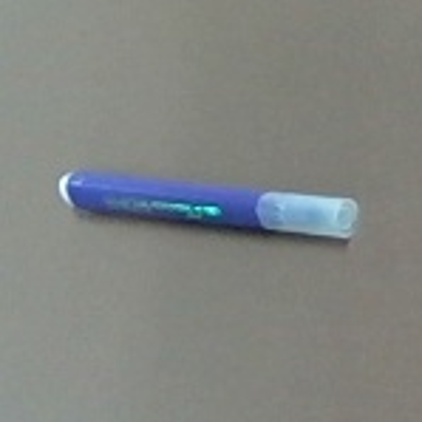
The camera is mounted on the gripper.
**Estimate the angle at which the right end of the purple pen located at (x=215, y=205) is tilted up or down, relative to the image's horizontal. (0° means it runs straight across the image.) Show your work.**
Ends: right (x=355, y=220); left (x=60, y=188)
Result: down by 6 deg

